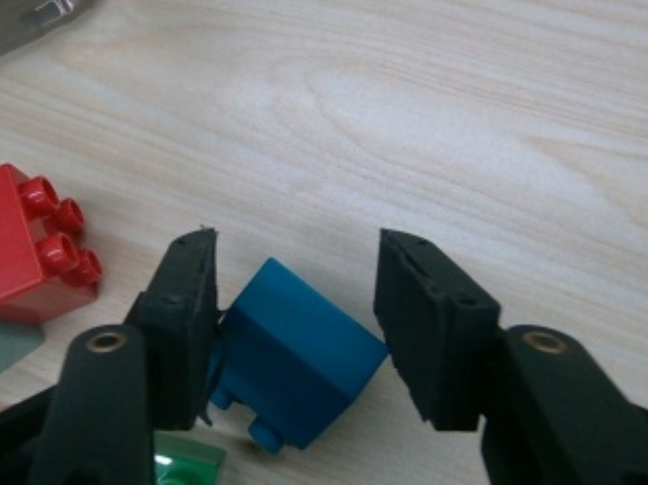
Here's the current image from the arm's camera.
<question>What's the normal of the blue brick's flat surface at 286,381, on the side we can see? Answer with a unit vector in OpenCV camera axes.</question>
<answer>x=-0.22, y=0.12, z=-0.97</answer>
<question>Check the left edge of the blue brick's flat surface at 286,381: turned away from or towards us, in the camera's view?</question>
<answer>Away</answer>
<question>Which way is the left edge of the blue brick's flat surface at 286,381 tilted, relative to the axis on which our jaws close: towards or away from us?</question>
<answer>Away</answer>
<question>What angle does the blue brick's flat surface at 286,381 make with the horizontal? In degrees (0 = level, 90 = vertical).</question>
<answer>28 degrees</answer>
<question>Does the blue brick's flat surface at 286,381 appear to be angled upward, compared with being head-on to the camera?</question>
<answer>Nope</answer>
